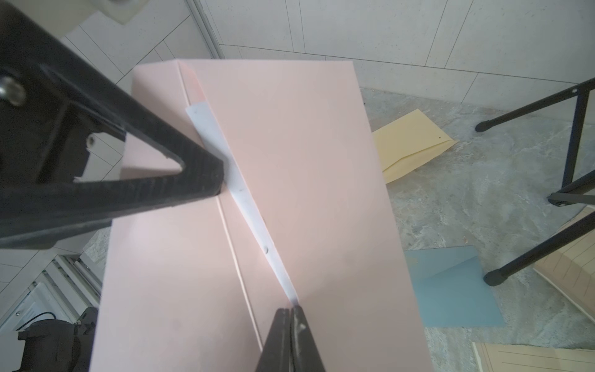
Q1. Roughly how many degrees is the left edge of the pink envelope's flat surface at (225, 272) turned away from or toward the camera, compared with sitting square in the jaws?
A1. Toward by 13 degrees

